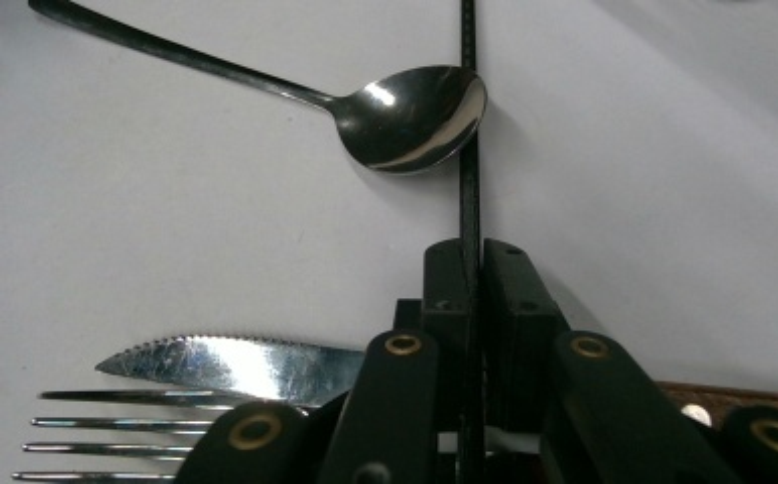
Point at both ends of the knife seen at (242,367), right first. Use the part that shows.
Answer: (359,379) and (102,352)
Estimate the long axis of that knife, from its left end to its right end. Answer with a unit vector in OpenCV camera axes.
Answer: [0.97, 0.04, -0.26]
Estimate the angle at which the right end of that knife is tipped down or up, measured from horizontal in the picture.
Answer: 6 degrees down
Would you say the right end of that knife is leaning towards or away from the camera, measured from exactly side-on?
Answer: towards
